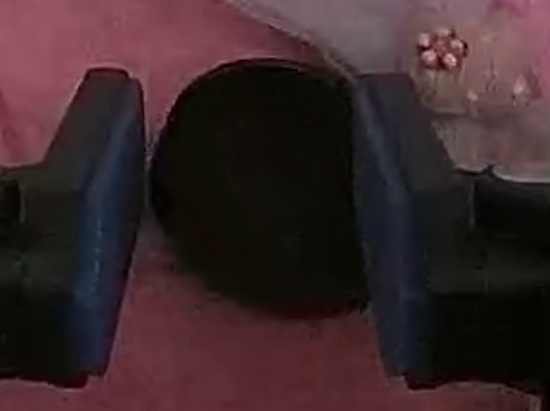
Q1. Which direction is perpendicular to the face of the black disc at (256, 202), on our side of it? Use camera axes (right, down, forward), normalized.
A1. (0.07, -0.14, -0.99)

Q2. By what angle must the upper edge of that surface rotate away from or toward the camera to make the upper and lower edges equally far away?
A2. turn it 8 degrees toward the camera

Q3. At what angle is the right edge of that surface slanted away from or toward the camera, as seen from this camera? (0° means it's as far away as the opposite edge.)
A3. 3 degrees away from the camera

